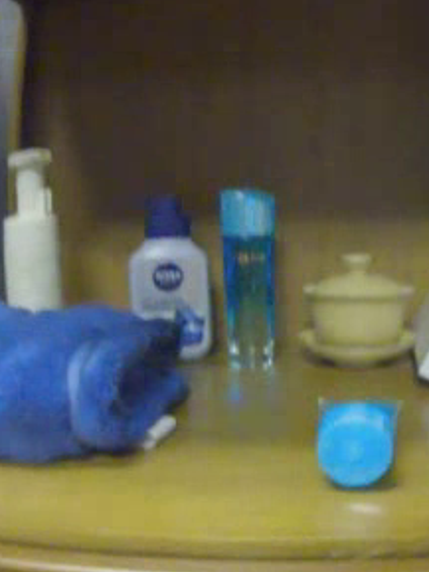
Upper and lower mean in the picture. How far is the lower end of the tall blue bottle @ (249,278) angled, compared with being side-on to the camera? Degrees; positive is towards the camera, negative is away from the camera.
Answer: -11
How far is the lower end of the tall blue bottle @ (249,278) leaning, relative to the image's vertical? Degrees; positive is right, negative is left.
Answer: 2
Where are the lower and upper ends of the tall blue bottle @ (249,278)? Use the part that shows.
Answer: (253,367) and (246,188)
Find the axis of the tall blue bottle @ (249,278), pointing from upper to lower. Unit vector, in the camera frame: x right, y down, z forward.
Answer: [0.05, 0.98, 0.19]
